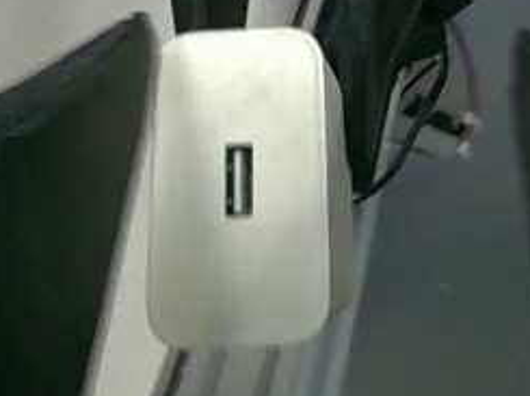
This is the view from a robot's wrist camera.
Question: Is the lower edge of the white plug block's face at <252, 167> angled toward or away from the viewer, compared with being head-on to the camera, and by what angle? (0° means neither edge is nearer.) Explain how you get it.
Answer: Normal (right, down, forward): x=-0.16, y=-0.09, z=-0.98
Result: Toward the viewer by 7 degrees

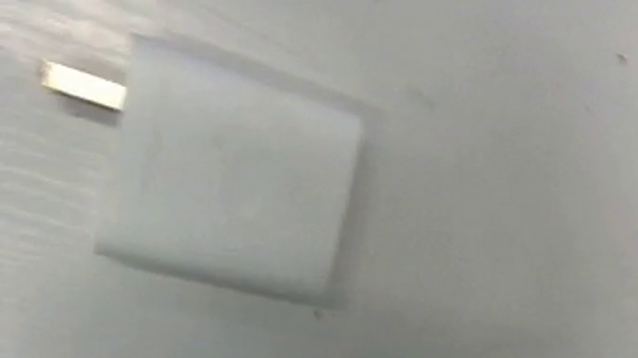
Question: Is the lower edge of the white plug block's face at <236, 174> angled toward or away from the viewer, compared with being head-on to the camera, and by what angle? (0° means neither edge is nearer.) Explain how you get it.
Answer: Normal (right, down, forward): x=0.22, y=-0.02, z=-0.97
Result: Toward the viewer by 1 degree

